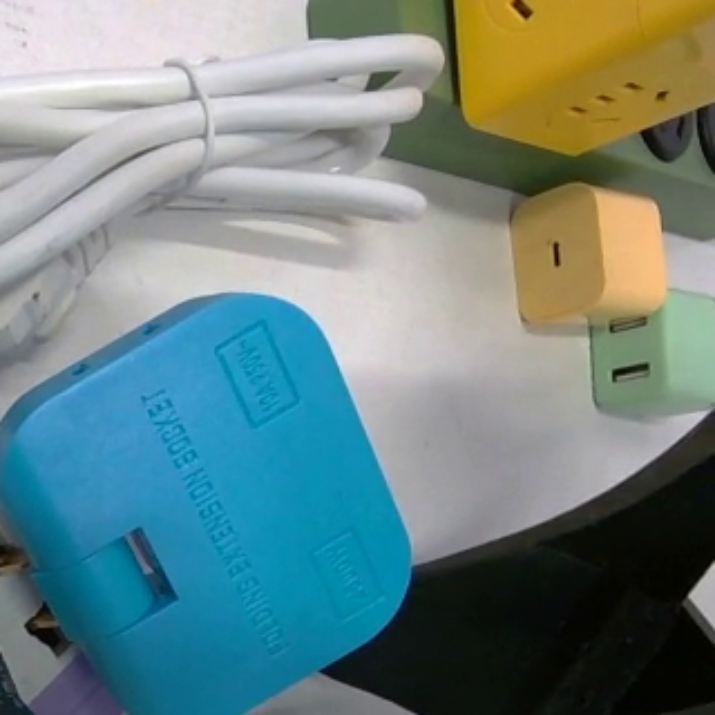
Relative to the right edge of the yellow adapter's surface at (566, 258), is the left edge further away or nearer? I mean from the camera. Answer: Further away
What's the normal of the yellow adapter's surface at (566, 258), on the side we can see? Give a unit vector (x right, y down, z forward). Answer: x=-0.57, y=0.01, z=-0.82
